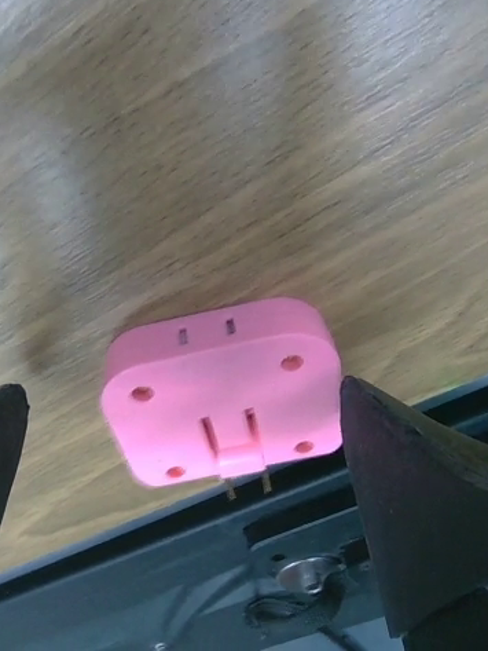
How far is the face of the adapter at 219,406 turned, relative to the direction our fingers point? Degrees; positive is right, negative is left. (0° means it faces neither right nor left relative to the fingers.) 4
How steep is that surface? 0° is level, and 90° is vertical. 2°
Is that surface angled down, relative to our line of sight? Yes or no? yes
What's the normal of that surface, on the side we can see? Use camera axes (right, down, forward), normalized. x=0.13, y=0.59, z=-0.80
